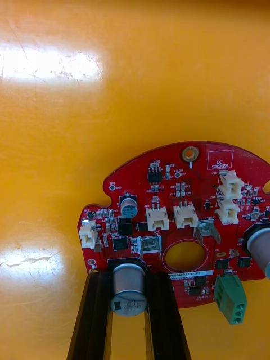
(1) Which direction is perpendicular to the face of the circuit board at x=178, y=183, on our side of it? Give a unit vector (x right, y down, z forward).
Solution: x=0.06, y=0.39, z=-0.92
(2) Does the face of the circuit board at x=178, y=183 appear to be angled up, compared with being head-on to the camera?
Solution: Nope
